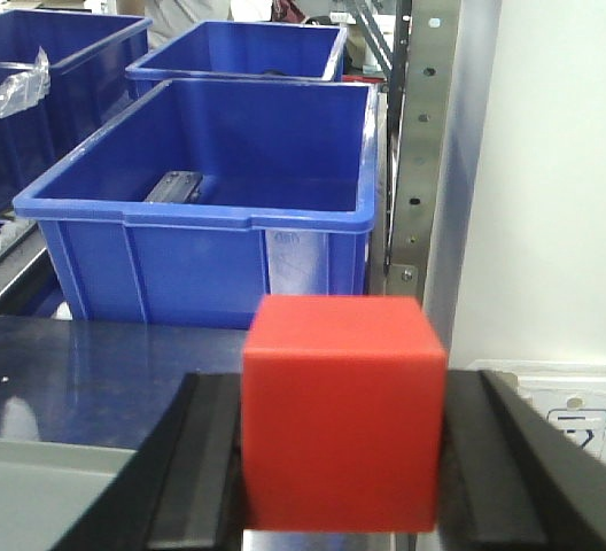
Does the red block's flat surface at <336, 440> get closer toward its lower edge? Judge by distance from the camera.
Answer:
no
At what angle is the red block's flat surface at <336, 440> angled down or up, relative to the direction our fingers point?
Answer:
2° down
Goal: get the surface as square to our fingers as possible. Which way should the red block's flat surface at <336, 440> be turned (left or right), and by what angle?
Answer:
turn it 4° left
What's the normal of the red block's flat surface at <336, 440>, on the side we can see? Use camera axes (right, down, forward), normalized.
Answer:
x=0.04, y=0.43, z=-0.90
